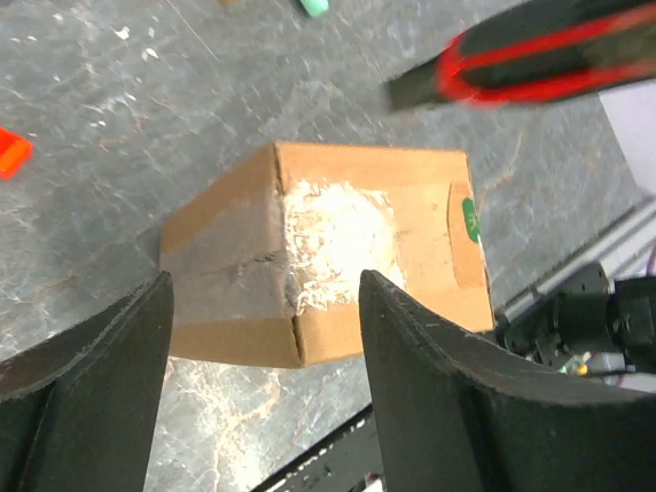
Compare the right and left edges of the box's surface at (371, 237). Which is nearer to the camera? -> Left
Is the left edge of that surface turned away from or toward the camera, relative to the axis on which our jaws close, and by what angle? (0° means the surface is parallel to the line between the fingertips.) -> Toward by 28 degrees
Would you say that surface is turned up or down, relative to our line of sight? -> Up
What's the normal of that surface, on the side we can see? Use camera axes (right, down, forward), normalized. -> (0.57, -0.14, -0.81)
